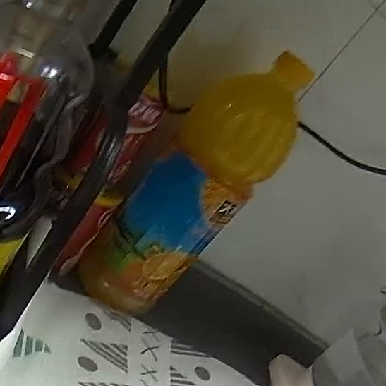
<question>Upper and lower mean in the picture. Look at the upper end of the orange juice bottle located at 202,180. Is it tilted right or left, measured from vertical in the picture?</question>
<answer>Right</answer>
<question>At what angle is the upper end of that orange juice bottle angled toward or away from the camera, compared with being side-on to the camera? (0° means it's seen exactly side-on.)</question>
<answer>Toward by 11°</answer>
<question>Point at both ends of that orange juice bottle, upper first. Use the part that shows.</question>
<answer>297,57 and 105,307</answer>
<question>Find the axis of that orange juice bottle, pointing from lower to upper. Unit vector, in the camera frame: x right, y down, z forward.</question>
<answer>[0.59, -0.78, -0.21]</answer>
